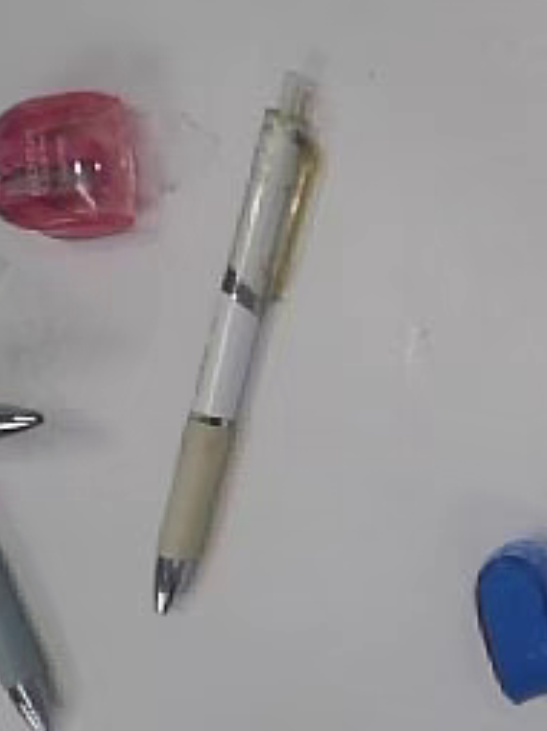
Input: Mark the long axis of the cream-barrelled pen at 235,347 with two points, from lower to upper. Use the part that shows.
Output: 159,611 and 310,79
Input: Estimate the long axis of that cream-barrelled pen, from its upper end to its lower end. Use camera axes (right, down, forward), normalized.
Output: x=-0.28, y=0.96, z=0.02
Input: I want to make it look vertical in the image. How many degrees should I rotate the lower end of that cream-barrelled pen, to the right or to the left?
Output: Turn it right by 16 degrees
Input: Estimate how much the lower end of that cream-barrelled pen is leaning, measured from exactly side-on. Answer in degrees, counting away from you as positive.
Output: 1
